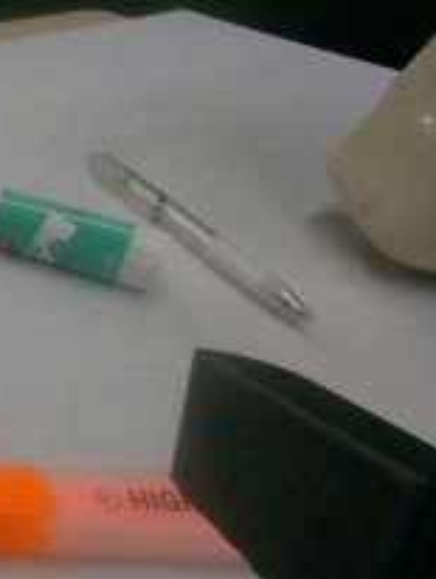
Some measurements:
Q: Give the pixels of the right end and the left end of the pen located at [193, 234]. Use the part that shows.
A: [310, 322] and [88, 156]
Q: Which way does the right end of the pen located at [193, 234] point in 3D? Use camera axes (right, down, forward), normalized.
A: x=0.64, y=0.60, z=-0.47
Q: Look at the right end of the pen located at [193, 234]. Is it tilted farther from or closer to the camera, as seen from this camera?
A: Closer.
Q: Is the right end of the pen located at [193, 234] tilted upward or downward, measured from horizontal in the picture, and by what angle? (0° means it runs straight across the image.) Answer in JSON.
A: {"direction": "down", "degrees": 37}
